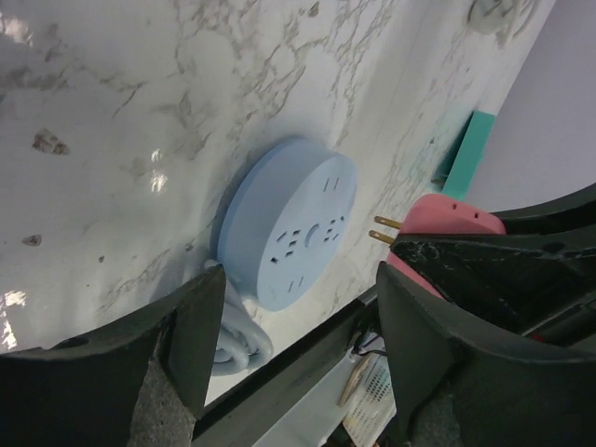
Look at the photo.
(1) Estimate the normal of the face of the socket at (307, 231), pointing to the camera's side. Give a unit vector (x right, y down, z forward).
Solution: (0.79, 0.42, -0.44)
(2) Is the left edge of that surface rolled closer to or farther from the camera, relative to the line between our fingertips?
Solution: Closer to the camera
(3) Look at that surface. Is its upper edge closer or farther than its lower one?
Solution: Closer
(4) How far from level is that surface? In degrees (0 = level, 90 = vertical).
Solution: 3°
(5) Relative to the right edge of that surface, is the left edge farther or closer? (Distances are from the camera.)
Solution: Closer
